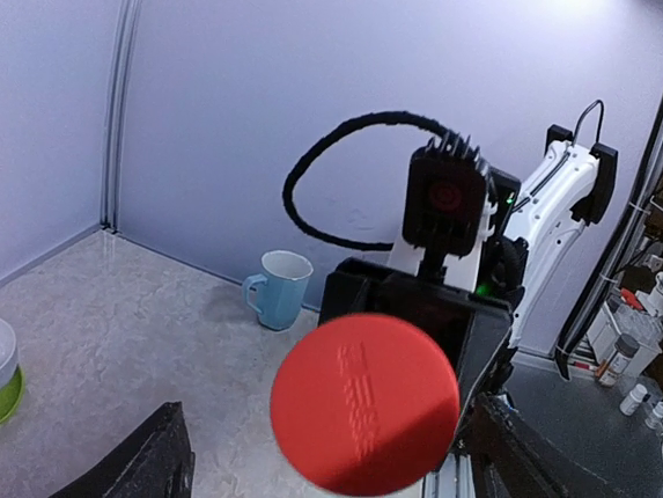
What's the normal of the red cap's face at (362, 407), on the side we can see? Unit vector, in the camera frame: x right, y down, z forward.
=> x=-0.09, y=-0.21, z=-0.97
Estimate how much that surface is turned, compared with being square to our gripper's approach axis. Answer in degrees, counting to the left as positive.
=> 7
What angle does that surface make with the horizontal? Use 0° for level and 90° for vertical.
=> 54°
